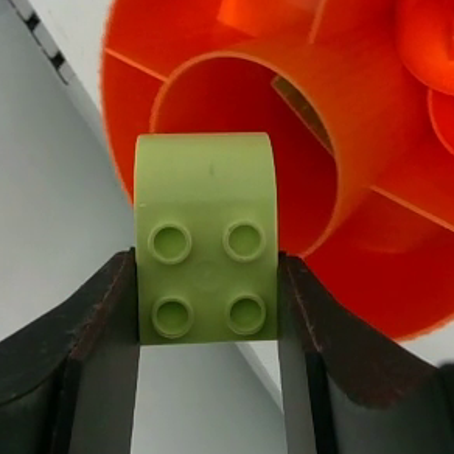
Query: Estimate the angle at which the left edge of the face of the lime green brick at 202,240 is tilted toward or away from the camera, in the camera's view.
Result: 1 degree toward
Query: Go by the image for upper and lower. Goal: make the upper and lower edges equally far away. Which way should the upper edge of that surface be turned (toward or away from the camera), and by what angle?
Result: turn it 4 degrees away from the camera
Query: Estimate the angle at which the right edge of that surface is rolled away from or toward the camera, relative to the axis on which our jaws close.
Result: 4 degrees away
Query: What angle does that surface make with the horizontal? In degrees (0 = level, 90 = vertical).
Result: 43 degrees
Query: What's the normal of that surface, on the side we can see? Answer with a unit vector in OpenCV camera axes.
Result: (0.05, 0.06, -1.00)
